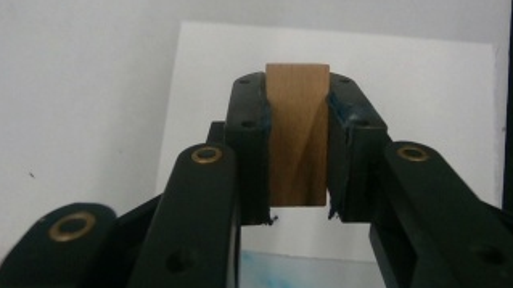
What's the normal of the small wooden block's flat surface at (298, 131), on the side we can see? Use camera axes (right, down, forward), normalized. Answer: (-0.03, 0.25, -0.97)
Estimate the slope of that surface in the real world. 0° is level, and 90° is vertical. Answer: 22°
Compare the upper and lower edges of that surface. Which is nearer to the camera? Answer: upper
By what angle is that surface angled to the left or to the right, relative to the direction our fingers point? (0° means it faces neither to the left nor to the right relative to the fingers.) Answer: right by 1°
